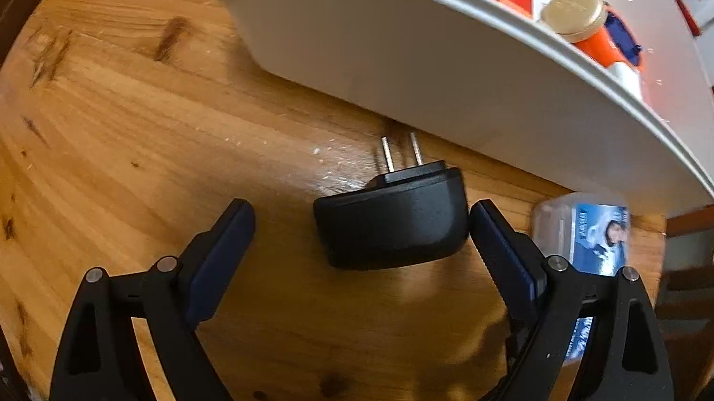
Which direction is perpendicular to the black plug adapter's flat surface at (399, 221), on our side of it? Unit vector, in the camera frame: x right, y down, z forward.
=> (0.10, 0.03, -0.99)
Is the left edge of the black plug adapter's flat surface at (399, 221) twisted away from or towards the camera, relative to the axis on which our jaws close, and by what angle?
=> 5° towards the camera.
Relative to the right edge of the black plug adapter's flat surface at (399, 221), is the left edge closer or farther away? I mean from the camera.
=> Closer.
